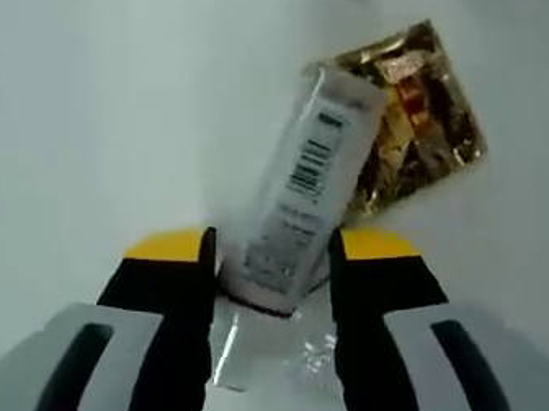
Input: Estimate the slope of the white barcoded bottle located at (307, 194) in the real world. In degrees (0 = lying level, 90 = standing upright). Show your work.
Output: Ends: lower (251, 307); upper (355, 76)
Axis, upper to lower (right, down, forward): [-0.40, 0.90, 0.17]
Up: [0.01, 0.14, -0.99]
Result: 3°
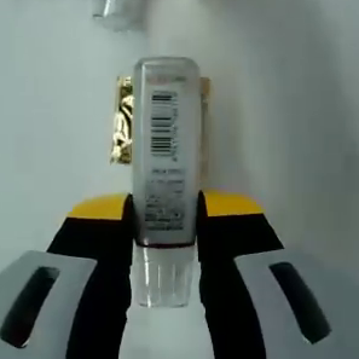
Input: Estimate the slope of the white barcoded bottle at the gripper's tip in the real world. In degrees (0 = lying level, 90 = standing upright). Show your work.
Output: Ends: upper (162, 58); lower (165, 306)
Axis, lower to upper (right, down, forward): [-0.01, -0.97, -0.25]
Up: [-0.08, 0.21, -0.97]
Result: 2°
